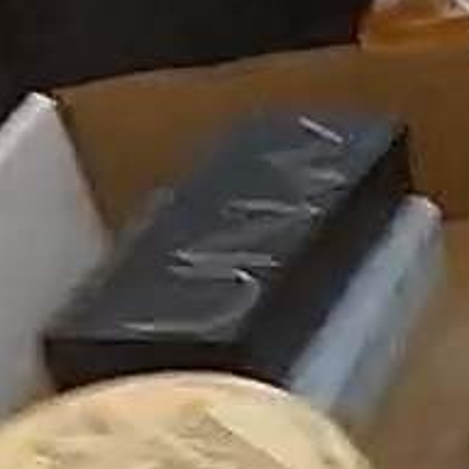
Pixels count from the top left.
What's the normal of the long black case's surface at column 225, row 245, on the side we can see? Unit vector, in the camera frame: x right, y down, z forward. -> x=-0.19, y=-0.84, z=-0.51
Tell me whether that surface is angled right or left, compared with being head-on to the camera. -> left
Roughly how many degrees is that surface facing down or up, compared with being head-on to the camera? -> 58° up
